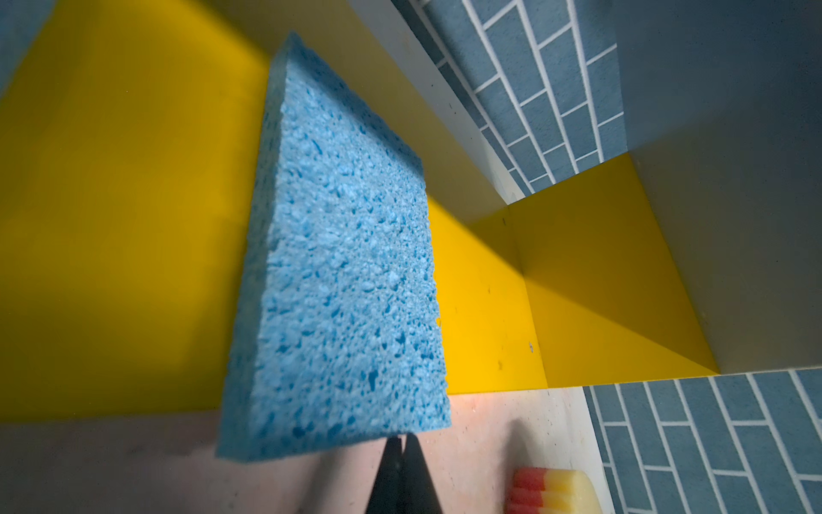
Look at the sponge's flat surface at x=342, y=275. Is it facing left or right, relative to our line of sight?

right

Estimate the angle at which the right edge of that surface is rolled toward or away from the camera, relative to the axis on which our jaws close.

away from the camera by 47 degrees

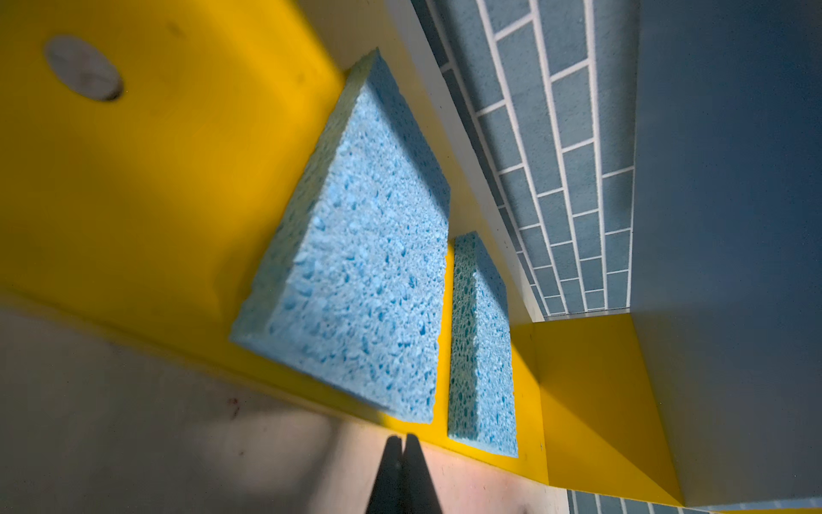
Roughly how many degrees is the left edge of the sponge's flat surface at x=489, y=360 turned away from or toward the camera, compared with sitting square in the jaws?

toward the camera by 56 degrees

